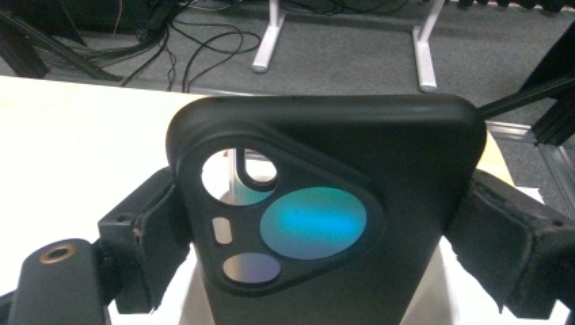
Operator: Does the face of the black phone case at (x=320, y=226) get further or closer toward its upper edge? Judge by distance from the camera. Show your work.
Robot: Normal (right, down, forward): x=0.02, y=0.49, z=-0.87
Result: closer
